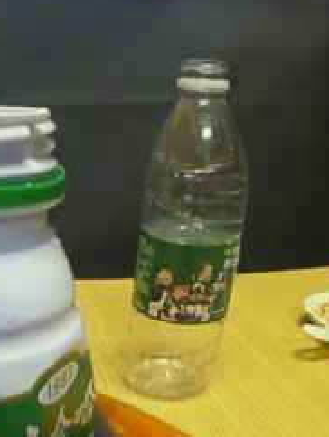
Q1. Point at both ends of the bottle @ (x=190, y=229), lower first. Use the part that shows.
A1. (x=162, y=397) and (x=201, y=59)

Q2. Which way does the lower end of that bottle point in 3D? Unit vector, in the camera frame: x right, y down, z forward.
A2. x=-0.08, y=0.98, z=0.19

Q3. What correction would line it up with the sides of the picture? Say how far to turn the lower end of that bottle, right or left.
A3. turn it 7 degrees right

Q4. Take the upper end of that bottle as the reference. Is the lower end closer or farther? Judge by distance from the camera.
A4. farther

